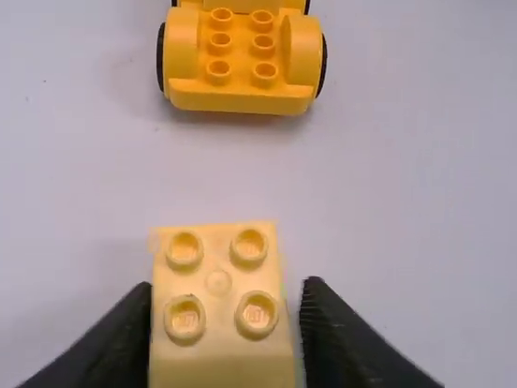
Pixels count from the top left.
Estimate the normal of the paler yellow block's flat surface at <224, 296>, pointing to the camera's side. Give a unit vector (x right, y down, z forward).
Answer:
[0.10, -0.46, -0.88]
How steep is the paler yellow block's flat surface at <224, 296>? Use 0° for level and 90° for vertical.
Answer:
3 deg
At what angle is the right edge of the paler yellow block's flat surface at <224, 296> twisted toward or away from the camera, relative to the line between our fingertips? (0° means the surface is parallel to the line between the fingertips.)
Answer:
2 deg away
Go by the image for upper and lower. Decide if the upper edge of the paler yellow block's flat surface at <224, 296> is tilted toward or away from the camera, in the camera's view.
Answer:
away
